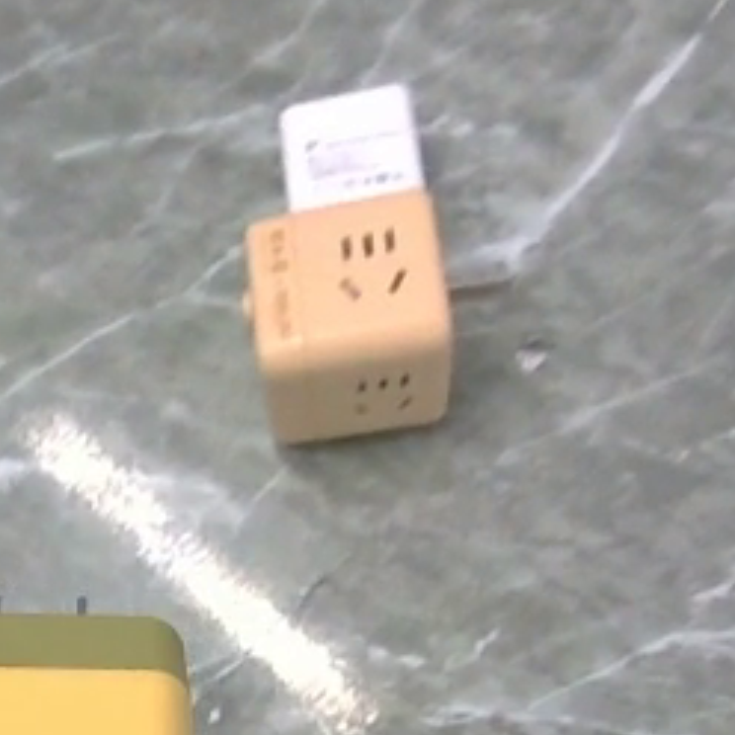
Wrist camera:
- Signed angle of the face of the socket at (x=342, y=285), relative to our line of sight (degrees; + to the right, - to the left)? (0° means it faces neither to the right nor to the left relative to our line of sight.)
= -3
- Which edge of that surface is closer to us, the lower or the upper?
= lower
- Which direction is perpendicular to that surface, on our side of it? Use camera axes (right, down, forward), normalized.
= (-0.03, -0.48, -0.88)
